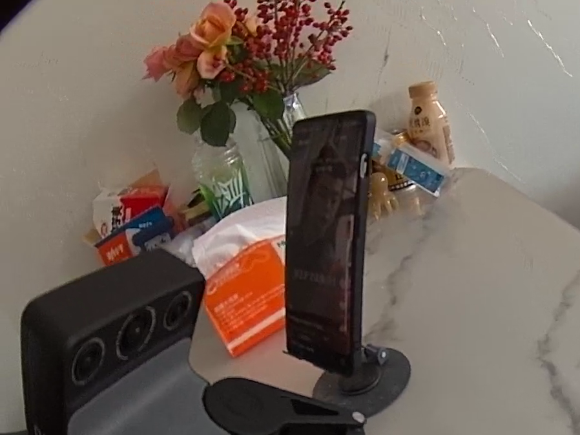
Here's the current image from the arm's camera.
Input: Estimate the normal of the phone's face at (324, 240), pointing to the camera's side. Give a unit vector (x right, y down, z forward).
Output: (-0.82, 0.05, -0.57)
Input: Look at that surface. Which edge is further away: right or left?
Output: the left edge
